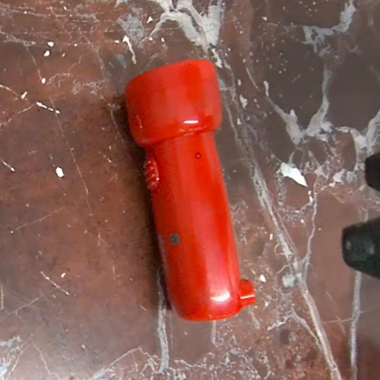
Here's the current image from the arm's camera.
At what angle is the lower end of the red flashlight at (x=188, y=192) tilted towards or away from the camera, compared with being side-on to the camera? Away from the camera by 4 degrees.
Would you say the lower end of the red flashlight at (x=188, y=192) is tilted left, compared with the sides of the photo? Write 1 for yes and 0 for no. 0
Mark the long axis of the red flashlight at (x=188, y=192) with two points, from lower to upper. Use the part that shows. (x=207, y=320) and (x=168, y=65)
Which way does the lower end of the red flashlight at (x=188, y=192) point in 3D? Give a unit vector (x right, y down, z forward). [0.16, 0.99, 0.07]
